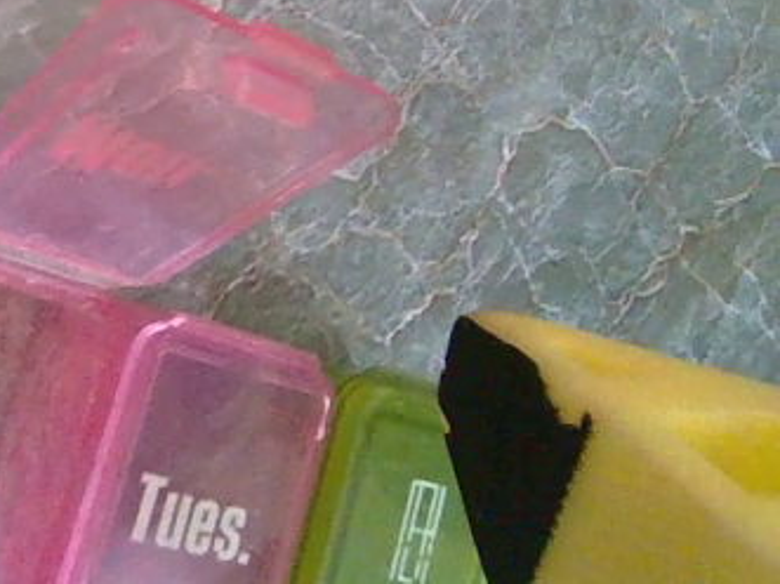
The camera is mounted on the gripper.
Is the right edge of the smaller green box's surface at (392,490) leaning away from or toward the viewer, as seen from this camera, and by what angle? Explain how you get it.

Normal (right, down, forward): [0.64, 0.19, -0.74]
Result: 42° away

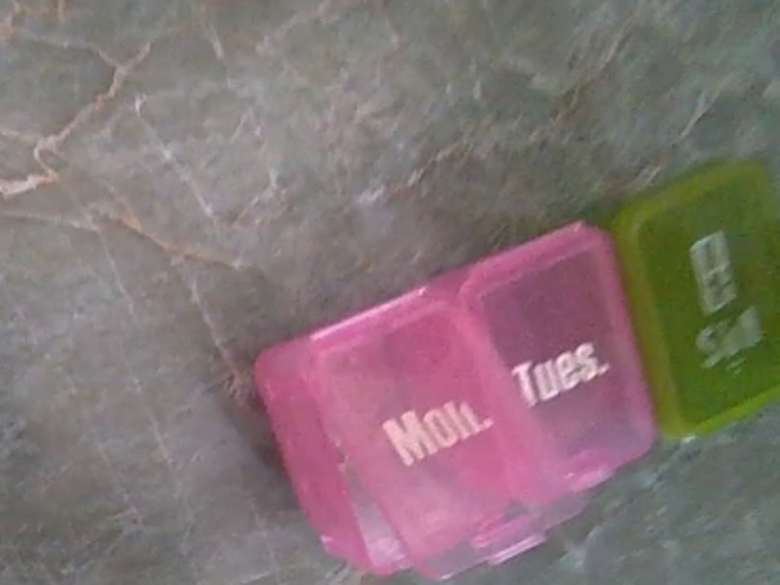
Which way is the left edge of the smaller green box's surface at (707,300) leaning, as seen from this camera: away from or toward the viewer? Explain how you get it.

Normal (right, down, forward): [0.44, -0.10, -0.89]
Result: toward

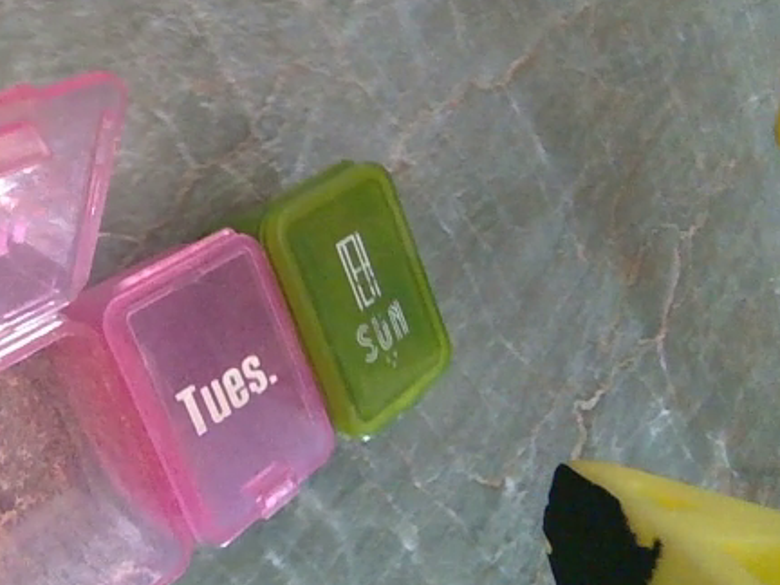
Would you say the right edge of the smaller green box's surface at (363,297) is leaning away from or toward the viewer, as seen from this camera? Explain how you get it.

Normal (right, down, forward): [0.74, -0.01, -0.68]
Result: away

